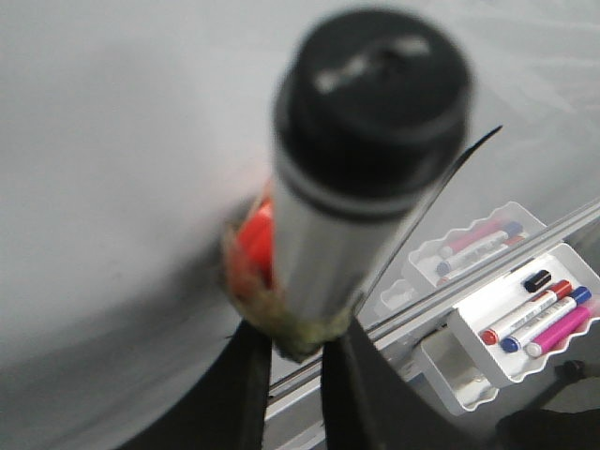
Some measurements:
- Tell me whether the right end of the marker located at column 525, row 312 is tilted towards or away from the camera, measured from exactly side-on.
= away
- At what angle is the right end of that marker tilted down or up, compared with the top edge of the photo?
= up by 33°
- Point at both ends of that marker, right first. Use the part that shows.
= column 570, row 283 and column 483, row 340
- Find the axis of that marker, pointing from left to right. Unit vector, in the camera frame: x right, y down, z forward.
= (0.83, -0.30, 0.47)
